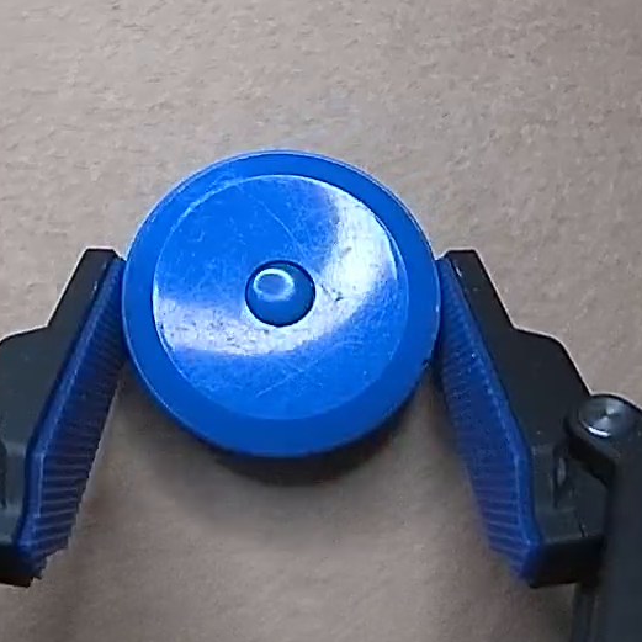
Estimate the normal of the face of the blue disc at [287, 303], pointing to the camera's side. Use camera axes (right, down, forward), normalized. x=0.04, y=-0.16, z=-0.99
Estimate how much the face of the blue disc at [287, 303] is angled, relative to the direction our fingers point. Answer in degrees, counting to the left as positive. 1
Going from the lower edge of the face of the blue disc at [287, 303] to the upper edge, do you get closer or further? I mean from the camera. Further.
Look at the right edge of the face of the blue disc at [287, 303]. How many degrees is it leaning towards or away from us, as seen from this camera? 0°.
